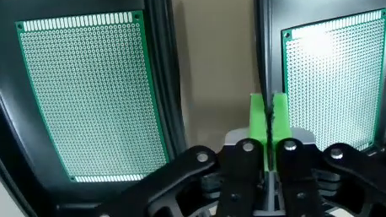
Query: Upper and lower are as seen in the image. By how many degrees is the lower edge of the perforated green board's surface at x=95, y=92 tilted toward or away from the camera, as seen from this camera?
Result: 31° away from the camera
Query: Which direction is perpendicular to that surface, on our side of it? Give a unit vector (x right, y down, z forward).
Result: (0.08, 0.54, -0.84)
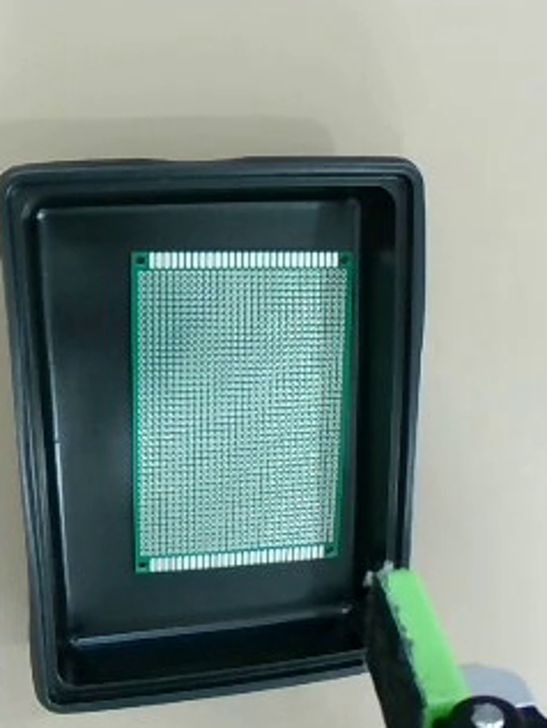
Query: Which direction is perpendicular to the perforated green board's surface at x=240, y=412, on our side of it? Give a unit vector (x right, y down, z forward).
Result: (0.26, 0.22, -0.94)
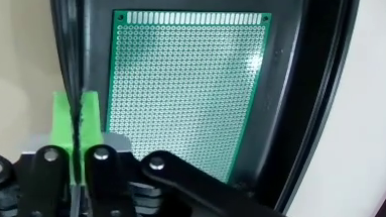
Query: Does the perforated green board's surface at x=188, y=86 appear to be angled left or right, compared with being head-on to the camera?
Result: Right
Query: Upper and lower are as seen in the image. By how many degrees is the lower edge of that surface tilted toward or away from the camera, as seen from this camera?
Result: 31° away from the camera
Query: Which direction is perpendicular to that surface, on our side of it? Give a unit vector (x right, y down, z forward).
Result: (0.28, 0.55, -0.79)
